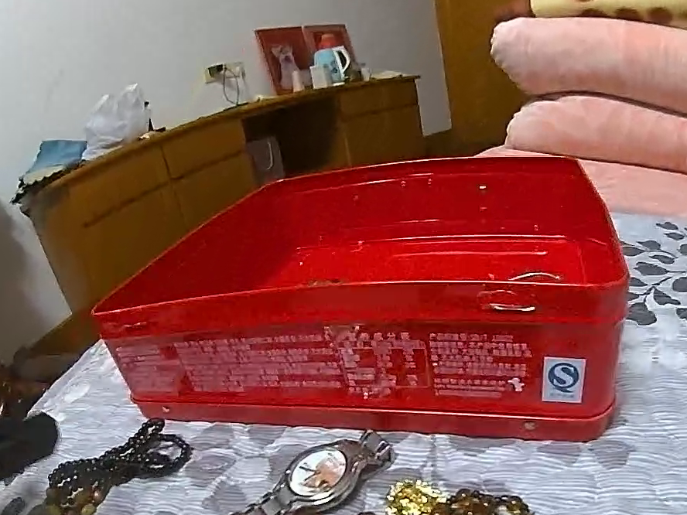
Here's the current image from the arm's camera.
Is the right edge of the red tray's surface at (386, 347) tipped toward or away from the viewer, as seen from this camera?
Toward
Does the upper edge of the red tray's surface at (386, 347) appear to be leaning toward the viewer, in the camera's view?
Yes
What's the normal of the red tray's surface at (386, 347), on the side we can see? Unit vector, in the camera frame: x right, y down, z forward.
[-0.33, 0.39, -0.86]
